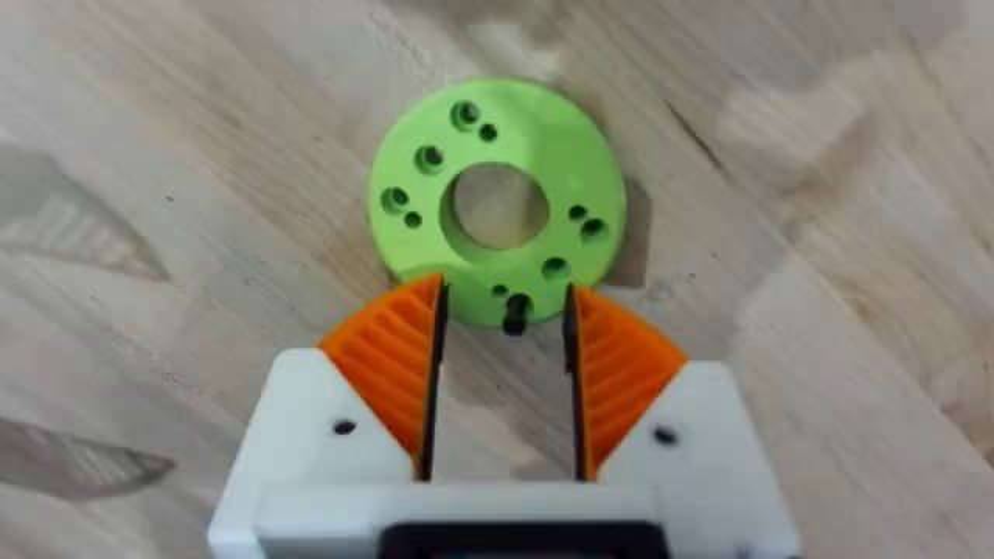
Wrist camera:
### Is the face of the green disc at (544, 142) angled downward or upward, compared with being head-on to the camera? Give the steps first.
Normal (right, down, forward): [-0.08, 0.37, -0.93]
Result: downward

